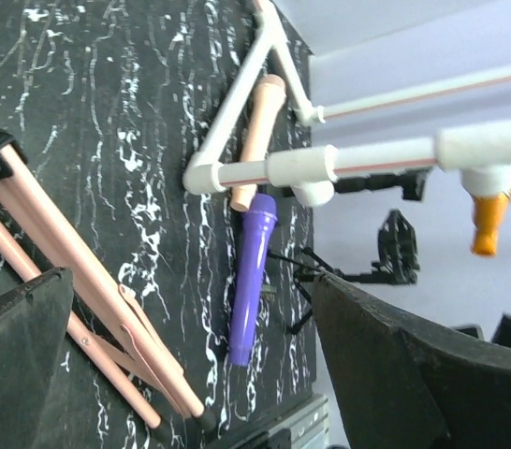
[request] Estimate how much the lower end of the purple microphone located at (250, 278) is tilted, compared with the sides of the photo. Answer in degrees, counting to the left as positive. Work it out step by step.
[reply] Ends: lower (236, 364); upper (263, 194)
Result: 9
